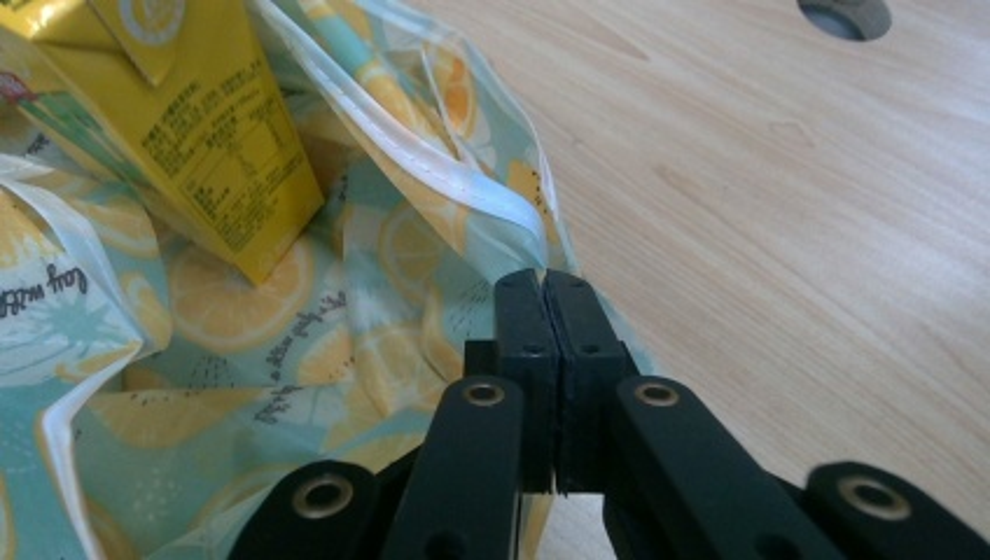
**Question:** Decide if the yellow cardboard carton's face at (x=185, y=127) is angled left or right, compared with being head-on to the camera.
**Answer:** right

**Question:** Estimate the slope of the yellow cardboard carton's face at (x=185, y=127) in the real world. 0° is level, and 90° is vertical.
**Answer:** 89°

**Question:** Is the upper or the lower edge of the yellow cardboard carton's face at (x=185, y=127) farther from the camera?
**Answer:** lower

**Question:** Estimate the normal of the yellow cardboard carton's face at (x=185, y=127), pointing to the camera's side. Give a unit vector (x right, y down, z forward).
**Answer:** (0.87, 0.47, -0.15)

